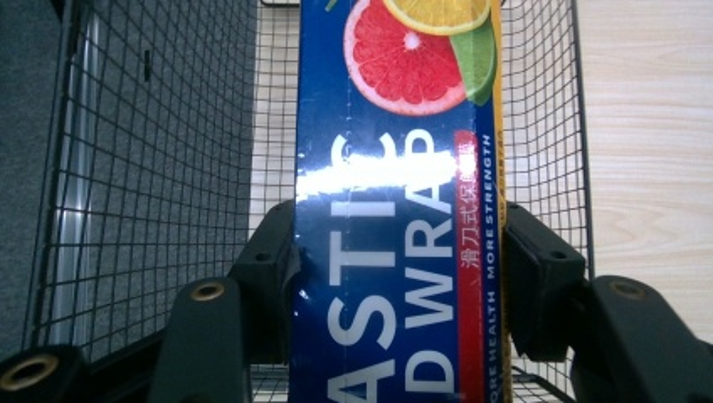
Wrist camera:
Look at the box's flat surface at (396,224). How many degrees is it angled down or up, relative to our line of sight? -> 4 deg up
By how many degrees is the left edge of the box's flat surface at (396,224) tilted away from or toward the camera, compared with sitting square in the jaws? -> 5 deg away
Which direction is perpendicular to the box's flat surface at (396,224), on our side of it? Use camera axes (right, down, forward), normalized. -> (-0.08, -0.14, -0.99)
